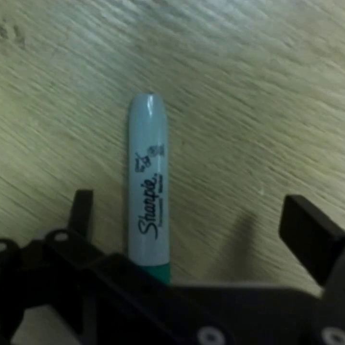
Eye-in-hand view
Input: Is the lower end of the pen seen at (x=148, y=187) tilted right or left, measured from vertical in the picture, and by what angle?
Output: 0°
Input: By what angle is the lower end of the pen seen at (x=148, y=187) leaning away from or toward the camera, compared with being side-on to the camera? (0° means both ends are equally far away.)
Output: away by 12°
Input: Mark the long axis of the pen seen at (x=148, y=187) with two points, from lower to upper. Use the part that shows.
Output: (x=148, y=283) and (x=147, y=93)
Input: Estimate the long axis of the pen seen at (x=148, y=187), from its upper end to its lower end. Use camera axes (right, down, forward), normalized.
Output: (-0.01, 0.99, 0.15)
